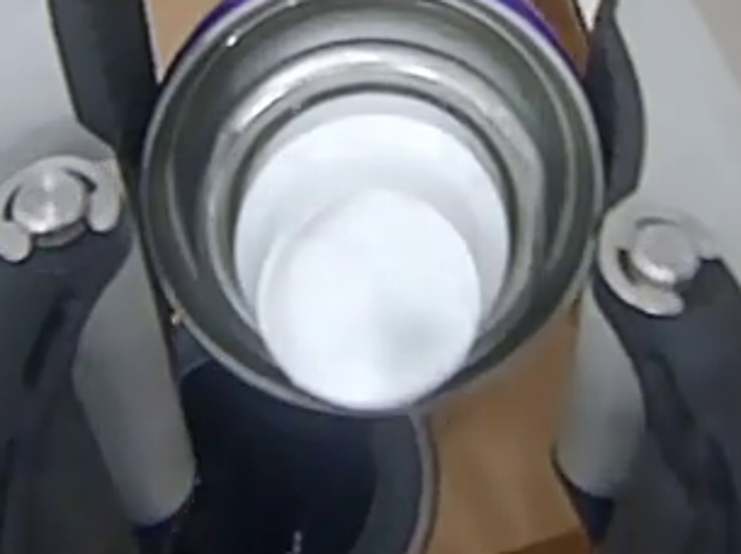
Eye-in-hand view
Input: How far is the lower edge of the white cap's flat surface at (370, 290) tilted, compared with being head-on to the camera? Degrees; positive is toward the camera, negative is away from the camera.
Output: 0
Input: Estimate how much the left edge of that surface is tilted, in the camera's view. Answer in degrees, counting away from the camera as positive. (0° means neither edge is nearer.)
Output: 5
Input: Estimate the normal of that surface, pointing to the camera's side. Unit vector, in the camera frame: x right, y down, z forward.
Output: (-0.09, -0.01, -1.00)
